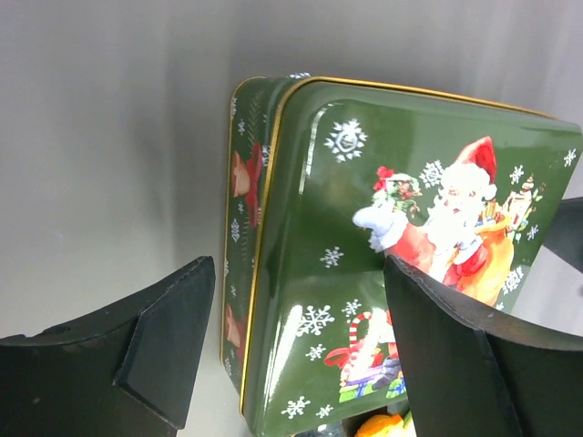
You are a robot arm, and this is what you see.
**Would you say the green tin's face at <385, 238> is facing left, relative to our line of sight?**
nope

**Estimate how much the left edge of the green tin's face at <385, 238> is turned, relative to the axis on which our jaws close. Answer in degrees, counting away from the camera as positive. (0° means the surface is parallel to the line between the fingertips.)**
-26

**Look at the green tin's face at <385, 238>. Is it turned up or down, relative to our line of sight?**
down

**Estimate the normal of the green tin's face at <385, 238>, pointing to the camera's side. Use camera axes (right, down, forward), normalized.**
x=0.41, y=0.36, z=-0.84

